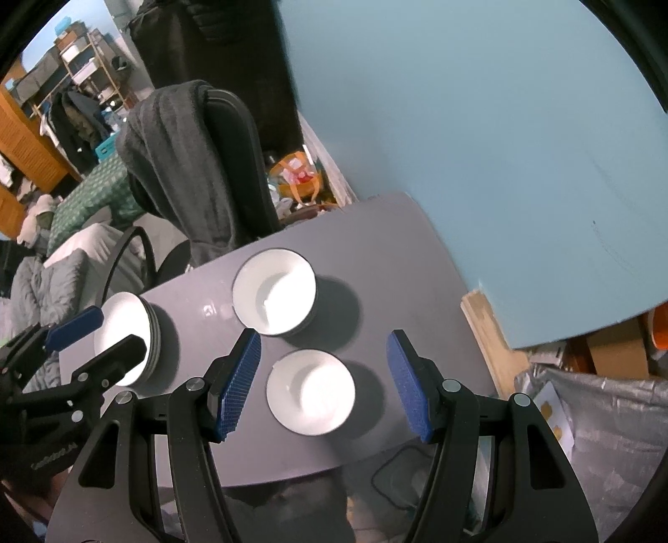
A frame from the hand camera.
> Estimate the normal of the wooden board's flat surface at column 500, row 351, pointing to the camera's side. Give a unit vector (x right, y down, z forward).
[-0.19, -0.28, -0.94]
